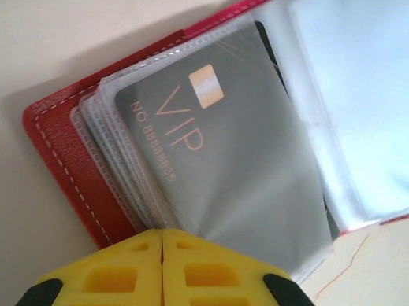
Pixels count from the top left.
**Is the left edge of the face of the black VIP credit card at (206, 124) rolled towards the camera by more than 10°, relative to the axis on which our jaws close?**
yes

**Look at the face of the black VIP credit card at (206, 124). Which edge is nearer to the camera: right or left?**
the left edge

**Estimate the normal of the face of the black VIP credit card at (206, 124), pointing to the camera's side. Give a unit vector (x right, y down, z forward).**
x=0.49, y=0.08, z=-0.87

